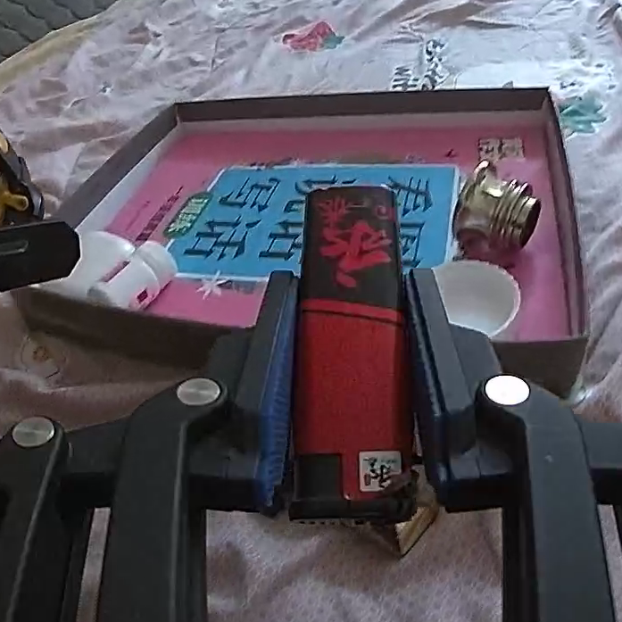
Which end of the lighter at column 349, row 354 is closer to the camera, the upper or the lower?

the lower end

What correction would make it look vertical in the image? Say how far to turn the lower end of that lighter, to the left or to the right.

turn it 1° to the left

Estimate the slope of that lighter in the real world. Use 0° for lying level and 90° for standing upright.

9°

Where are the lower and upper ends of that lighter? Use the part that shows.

column 351, row 523 and column 348, row 184

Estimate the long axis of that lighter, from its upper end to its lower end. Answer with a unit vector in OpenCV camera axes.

[-0.04, 0.85, -0.53]

